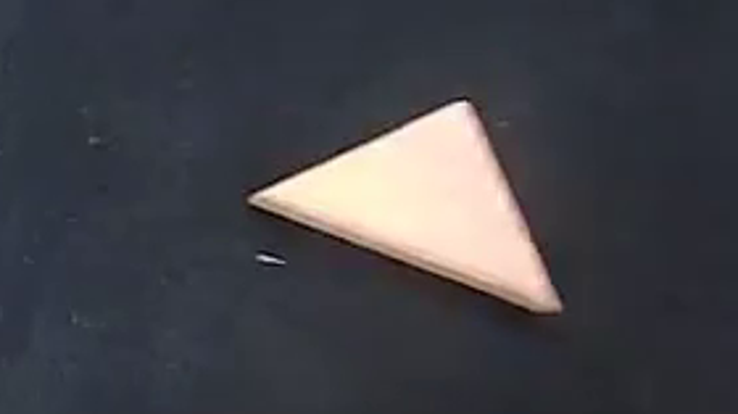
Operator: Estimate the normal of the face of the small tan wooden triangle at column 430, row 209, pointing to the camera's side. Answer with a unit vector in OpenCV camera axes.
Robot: (0.26, -0.12, -0.96)
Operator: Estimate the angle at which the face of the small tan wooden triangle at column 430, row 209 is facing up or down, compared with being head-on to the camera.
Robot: up by 7 deg
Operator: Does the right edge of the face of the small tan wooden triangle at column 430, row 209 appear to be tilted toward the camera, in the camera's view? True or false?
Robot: false
